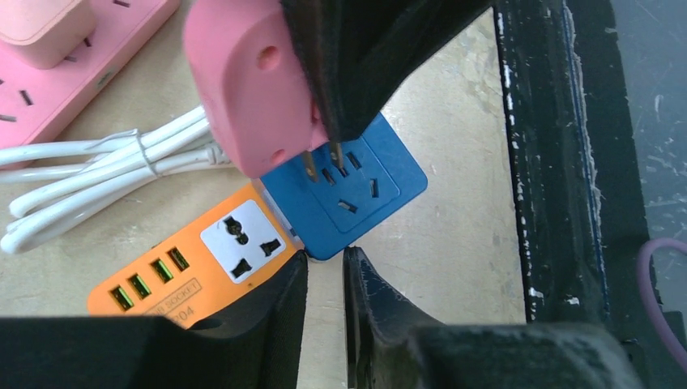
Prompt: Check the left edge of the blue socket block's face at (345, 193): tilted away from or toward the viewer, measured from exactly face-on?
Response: toward the viewer

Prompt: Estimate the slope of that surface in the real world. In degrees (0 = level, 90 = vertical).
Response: 1°

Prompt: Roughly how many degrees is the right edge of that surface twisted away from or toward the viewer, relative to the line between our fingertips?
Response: 9° away from the viewer

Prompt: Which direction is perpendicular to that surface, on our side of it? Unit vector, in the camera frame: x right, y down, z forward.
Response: (0.15, -0.16, -0.98)

